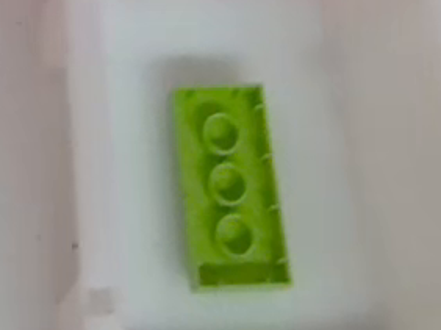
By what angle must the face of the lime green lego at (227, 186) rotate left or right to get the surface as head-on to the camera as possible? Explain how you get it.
Normal (right, down, forward): x=0.18, y=-0.25, z=-0.95
Result: Turn it left by 11 deg.

